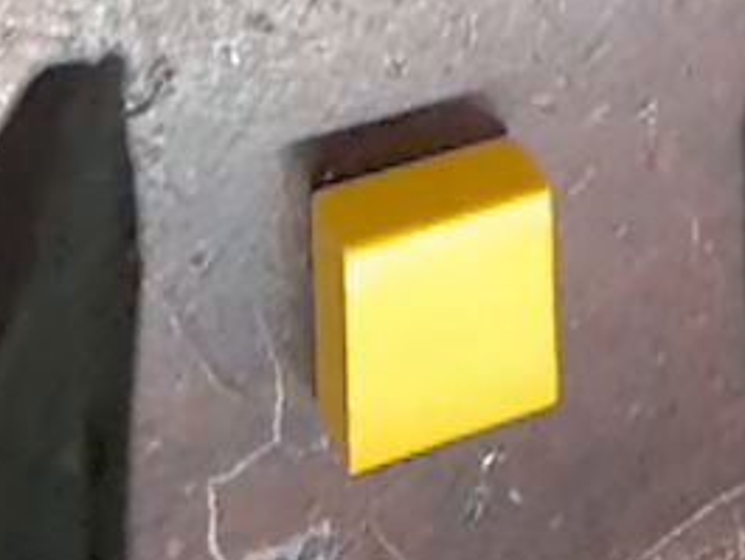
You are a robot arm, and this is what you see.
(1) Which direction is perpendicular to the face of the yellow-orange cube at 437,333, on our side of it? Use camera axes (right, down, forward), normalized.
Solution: (0.33, 0.48, -0.81)
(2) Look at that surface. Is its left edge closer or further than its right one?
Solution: closer
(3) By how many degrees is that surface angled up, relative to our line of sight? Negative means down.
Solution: -32
